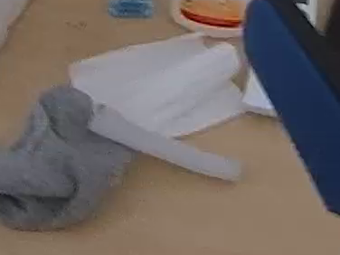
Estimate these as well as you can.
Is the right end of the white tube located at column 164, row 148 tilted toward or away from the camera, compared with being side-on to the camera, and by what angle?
Away from the camera by 5 degrees.
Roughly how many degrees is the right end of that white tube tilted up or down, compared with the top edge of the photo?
Down by 21 degrees.
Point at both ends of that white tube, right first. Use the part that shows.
column 240, row 175 and column 88, row 116
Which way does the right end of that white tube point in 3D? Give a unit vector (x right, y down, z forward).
[0.92, 0.39, 0.07]
